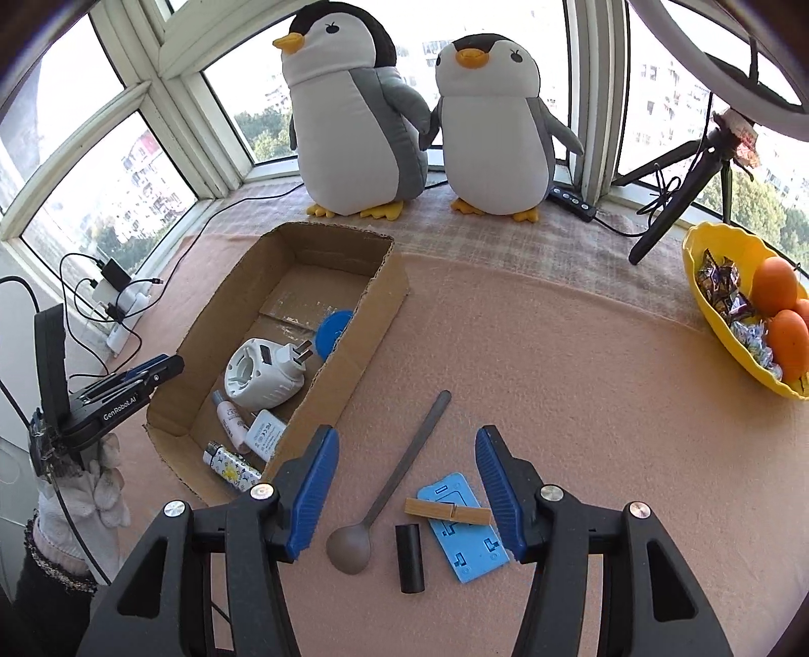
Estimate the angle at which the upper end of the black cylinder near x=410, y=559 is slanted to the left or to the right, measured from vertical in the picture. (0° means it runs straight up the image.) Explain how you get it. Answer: Ends: upper x=406, y=524; lower x=414, y=593
Result: 6 degrees left
